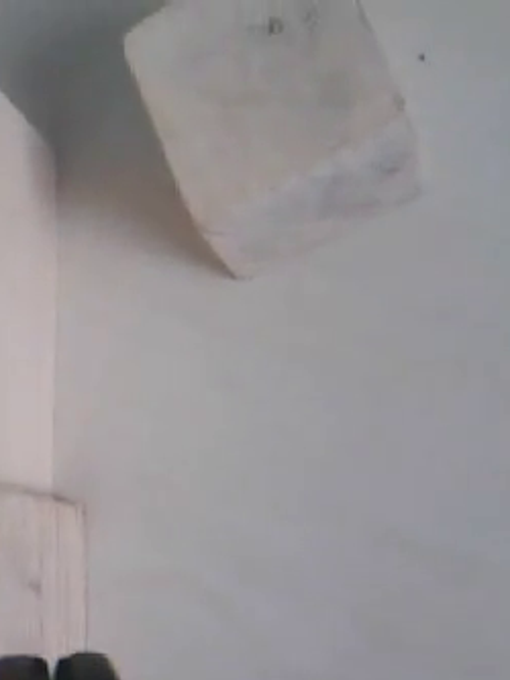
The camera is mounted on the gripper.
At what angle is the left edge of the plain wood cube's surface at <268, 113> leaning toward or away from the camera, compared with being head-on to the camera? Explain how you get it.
Normal (right, down, forward): [-0.17, -0.20, -0.97]
Result: away from the camera by 11°
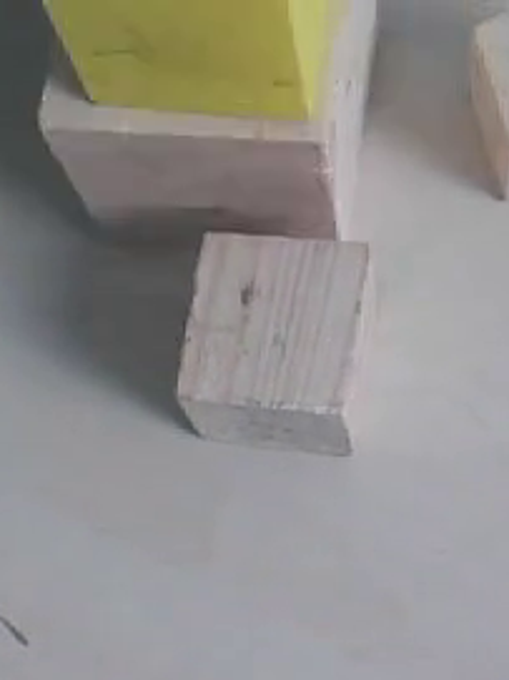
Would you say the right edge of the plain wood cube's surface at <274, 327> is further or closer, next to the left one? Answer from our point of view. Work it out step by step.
Normal (right, down, forward): [-0.16, -0.31, -0.94]
Result: closer
